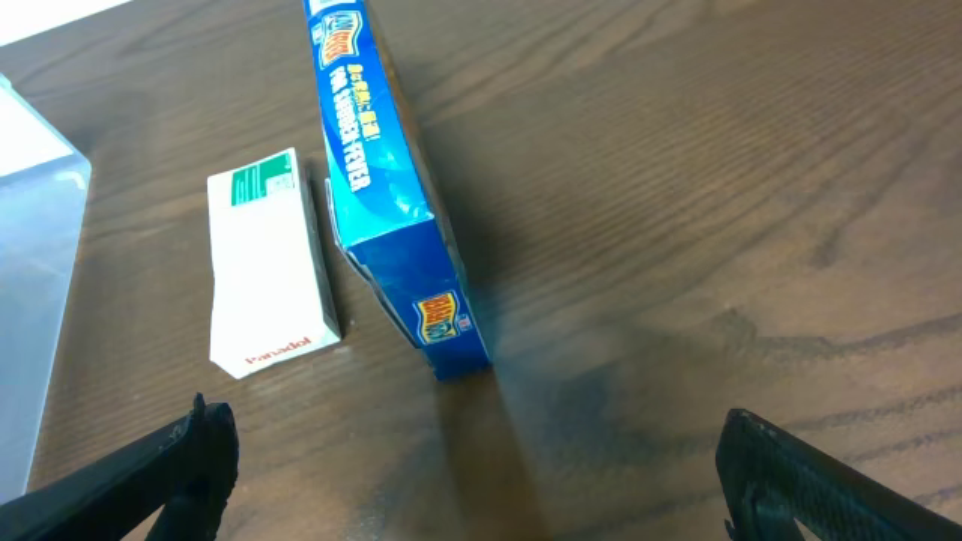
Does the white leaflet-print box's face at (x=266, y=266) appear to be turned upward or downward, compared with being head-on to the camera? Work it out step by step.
Normal (right, down, forward): (-0.13, -0.53, -0.84)
Result: Up
